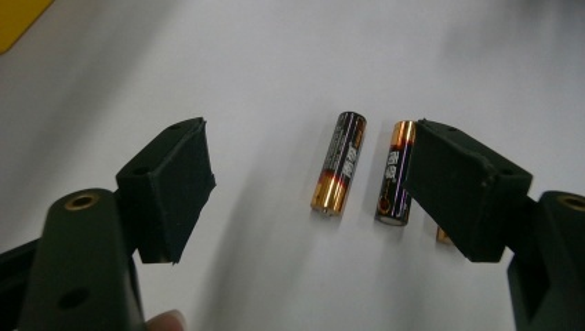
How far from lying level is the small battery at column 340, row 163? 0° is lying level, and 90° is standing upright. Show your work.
Ends: upper column 354, row 112; lower column 326, row 214
Axis, lower to upper (right, down, forward): (0.30, -0.89, 0.34)
Up: (0.06, -0.34, -0.94)
Result: 0 deg
